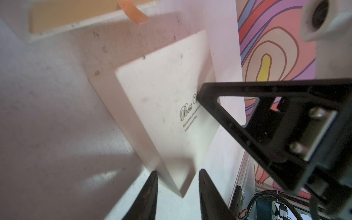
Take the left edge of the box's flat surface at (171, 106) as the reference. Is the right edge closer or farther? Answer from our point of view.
farther

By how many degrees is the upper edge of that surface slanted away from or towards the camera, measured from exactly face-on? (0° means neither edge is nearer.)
4 deg towards the camera

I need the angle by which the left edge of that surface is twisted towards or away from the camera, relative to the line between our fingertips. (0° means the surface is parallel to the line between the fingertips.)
48 deg towards the camera

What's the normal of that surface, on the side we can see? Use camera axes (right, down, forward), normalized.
(0.73, 0.06, -0.68)

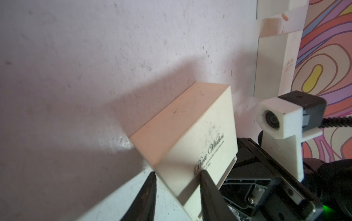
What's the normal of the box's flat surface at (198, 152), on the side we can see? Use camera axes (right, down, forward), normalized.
(0.63, 0.22, -0.75)

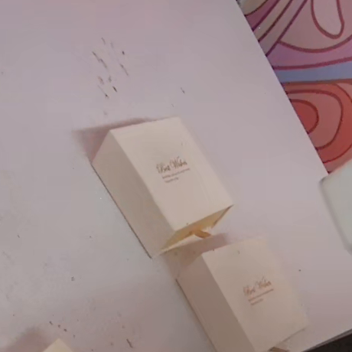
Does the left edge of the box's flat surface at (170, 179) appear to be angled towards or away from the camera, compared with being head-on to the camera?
towards the camera

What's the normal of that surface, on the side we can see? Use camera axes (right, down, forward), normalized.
(0.55, -0.62, -0.56)

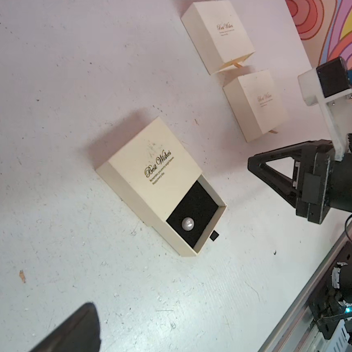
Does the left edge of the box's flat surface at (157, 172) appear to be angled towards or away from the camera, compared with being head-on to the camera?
towards the camera

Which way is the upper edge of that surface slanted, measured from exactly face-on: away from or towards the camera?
away from the camera

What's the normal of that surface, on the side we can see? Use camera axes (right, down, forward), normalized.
(0.50, -0.22, -0.83)

